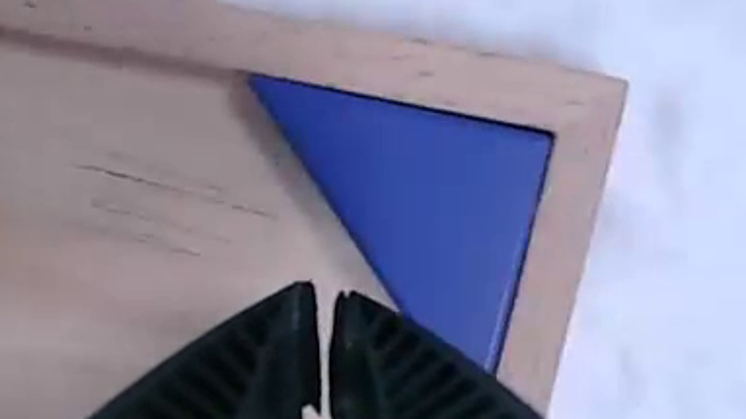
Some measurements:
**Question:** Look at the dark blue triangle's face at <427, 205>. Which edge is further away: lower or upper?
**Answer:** the lower edge

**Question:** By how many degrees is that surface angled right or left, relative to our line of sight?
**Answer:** left by 1 degree

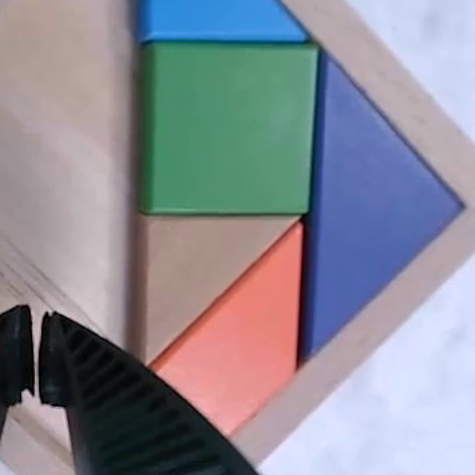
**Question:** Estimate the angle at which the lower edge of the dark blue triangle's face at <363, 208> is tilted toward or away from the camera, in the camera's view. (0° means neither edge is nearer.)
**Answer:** away from the camera by 5 degrees

